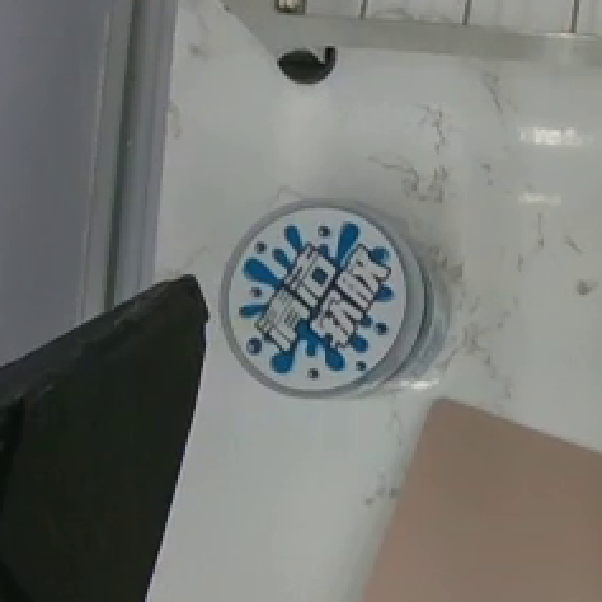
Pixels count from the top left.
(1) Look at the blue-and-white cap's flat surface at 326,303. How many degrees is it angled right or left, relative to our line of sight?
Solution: 14° left
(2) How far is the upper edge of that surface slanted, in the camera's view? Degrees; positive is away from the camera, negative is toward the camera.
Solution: 6
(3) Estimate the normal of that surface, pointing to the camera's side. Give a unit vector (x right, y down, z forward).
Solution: (-0.26, -0.11, -0.96)
